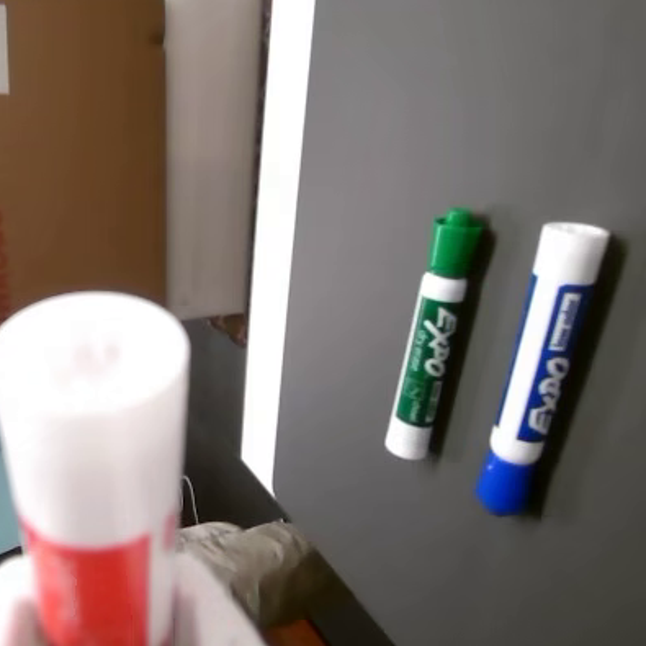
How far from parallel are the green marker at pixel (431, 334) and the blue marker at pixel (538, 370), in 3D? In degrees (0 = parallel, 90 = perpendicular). 2 degrees
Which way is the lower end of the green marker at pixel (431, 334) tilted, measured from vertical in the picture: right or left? left
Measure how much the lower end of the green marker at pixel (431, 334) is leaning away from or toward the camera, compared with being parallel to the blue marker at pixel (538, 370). 2 degrees toward
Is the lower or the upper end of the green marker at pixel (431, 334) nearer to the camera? upper
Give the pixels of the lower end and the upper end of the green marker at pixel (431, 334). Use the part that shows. (405, 458) and (458, 208)
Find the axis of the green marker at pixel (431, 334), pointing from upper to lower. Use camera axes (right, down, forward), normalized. [-0.13, 0.92, 0.36]
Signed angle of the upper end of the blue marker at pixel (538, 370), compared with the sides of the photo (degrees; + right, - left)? 15
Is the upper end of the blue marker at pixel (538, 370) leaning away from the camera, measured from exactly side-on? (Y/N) N
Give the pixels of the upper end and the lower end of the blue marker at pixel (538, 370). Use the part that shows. (577, 223) and (497, 514)
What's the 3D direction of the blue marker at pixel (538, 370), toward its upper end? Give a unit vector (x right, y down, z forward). [0.12, -0.92, -0.39]
